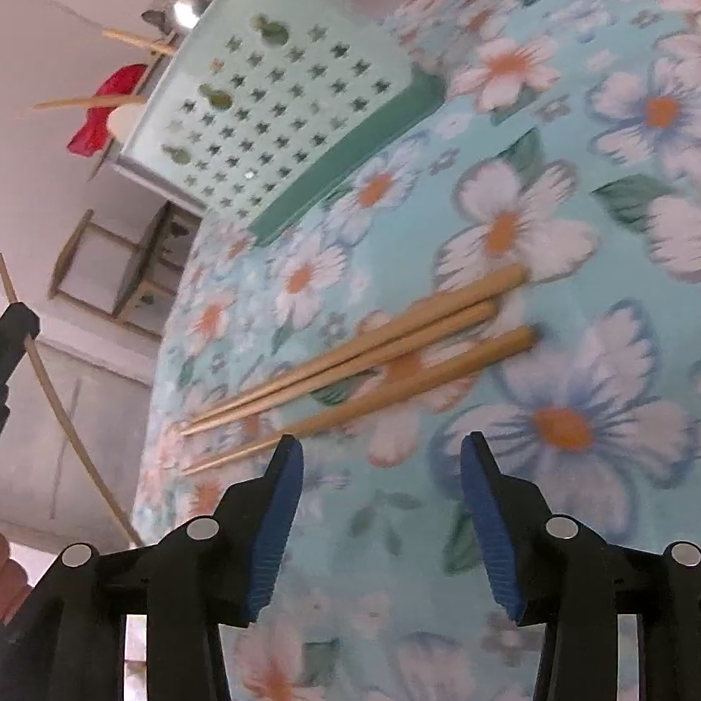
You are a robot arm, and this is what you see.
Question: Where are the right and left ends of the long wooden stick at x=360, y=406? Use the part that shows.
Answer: x=537, y=332 and x=182, y=473

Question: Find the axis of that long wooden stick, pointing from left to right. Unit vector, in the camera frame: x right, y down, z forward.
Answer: x=0.69, y=-0.36, z=-0.63

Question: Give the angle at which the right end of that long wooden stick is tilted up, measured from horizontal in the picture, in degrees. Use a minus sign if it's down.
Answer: 22

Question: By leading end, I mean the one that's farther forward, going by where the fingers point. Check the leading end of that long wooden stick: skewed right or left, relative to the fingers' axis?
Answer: left

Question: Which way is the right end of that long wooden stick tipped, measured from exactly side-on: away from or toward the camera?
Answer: toward the camera

